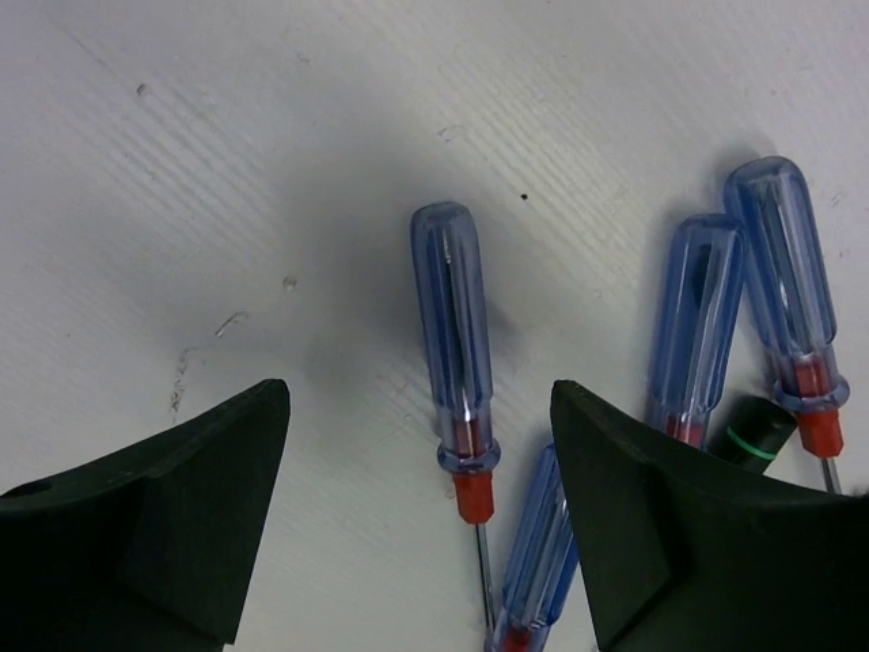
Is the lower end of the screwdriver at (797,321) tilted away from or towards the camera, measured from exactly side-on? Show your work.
Ends: lower (832,492); upper (763,158)
Axis, upper to lower (right, down, forward): [0.42, 0.84, 0.34]
Result: Away
